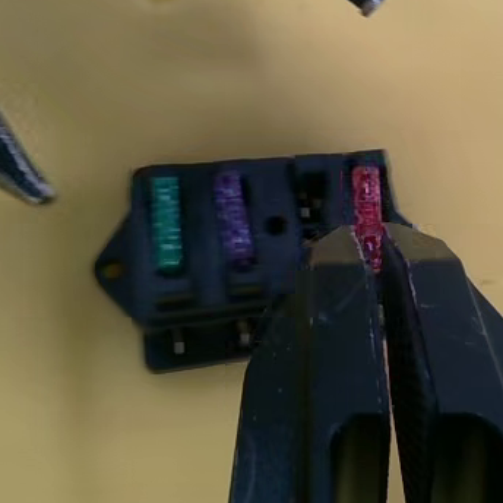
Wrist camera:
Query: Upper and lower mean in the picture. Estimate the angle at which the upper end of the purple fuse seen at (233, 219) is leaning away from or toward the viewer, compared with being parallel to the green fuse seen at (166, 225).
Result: toward the viewer by 2 deg
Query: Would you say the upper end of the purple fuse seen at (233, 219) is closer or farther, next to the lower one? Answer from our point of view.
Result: farther
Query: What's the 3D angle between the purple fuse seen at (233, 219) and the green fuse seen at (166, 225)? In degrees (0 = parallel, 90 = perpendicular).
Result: 4 deg
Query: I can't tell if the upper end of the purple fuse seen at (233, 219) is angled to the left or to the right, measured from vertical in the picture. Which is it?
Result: to the left
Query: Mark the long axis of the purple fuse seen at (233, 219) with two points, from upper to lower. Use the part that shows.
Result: (225, 171) and (241, 268)
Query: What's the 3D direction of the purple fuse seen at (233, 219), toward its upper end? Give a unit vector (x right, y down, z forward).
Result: [-0.17, -0.95, 0.28]
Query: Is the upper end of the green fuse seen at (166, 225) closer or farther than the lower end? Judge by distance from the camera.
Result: farther
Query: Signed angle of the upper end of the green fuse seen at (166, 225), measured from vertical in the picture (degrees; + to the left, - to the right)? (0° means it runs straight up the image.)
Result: 3
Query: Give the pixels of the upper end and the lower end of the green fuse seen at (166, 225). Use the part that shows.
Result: (164, 177) and (169, 273)
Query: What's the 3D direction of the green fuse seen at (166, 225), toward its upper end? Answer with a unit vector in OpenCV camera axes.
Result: [-0.11, -0.94, 0.31]
